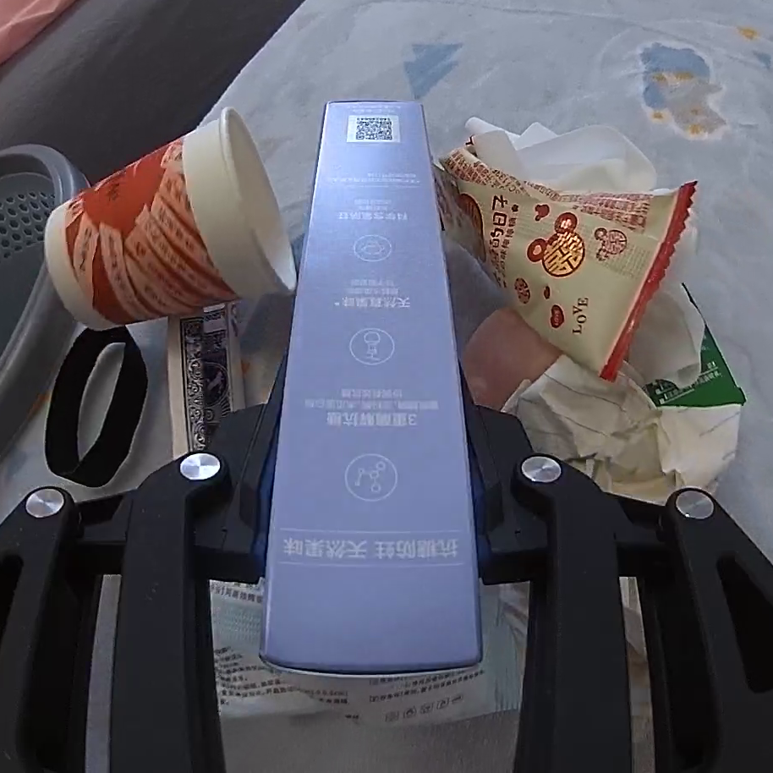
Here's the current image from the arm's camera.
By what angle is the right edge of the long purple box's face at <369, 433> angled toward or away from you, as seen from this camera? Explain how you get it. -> Normal (right, down, forward): x=0.05, y=-0.49, z=-0.87
Result: 1° away from me
